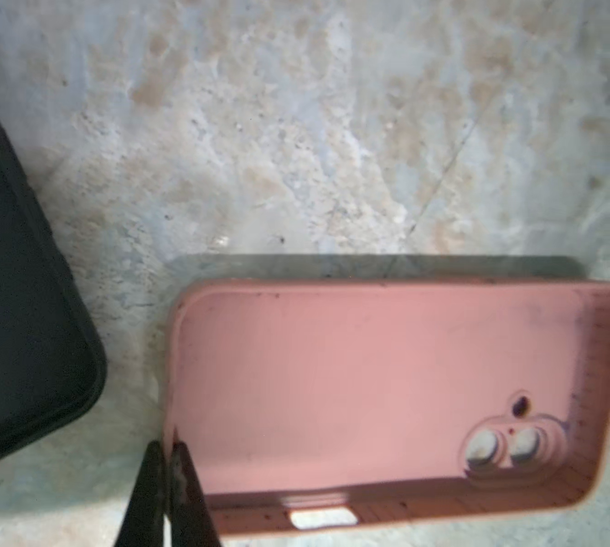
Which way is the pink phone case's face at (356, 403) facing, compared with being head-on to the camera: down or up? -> down
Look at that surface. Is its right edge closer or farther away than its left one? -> farther away
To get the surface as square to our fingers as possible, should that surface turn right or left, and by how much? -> turn it 5 deg left
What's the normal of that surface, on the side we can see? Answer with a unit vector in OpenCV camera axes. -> (0.50, 0.13, -0.86)
